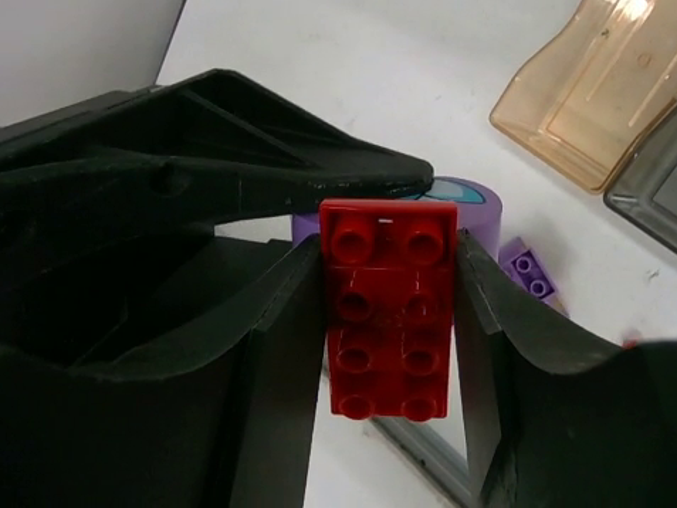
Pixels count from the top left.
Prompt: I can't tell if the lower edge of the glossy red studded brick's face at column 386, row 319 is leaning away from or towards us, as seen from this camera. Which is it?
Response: Away from us

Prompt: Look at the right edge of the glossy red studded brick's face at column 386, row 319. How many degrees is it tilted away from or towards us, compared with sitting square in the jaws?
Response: 1 degree away from us

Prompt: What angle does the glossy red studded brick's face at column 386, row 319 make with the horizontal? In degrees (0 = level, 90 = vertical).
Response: 41 degrees

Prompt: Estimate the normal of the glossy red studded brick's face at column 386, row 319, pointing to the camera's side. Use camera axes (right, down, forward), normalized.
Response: x=-0.10, y=0.46, z=-0.89

